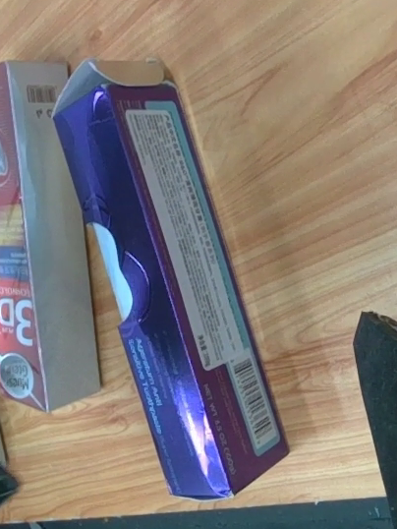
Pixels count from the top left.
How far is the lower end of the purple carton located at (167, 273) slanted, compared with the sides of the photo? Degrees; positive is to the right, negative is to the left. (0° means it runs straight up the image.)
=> 17
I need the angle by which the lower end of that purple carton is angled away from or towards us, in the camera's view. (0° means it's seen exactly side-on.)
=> 2° towards us.
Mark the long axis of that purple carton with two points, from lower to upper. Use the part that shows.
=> (234, 495) and (102, 56)
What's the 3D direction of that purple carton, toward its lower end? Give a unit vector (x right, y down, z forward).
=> (0.29, 0.96, -0.04)
